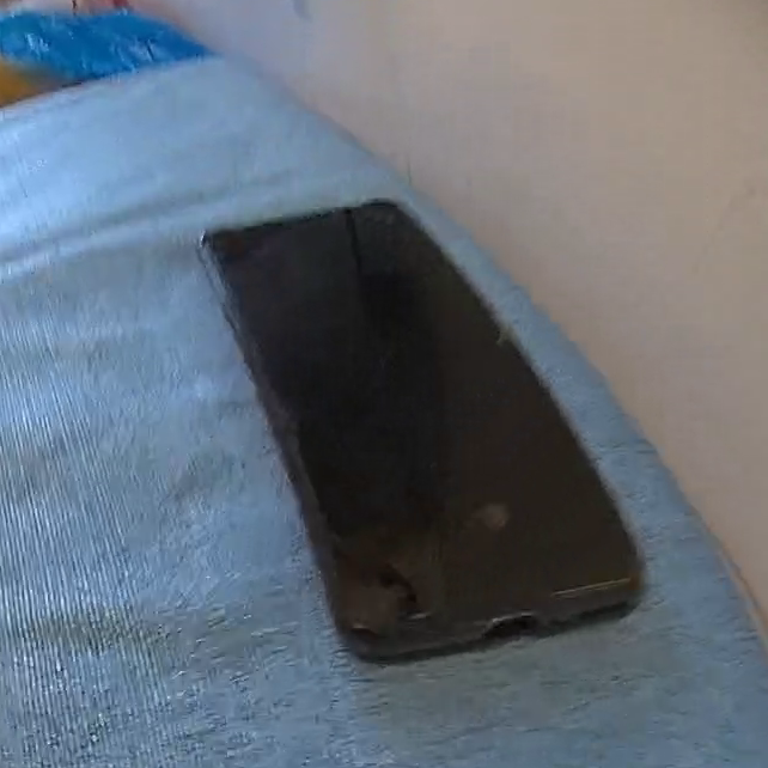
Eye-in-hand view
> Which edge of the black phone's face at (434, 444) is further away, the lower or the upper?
Upper.
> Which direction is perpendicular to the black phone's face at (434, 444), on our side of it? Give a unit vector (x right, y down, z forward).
(0.01, -0.73, -0.69)
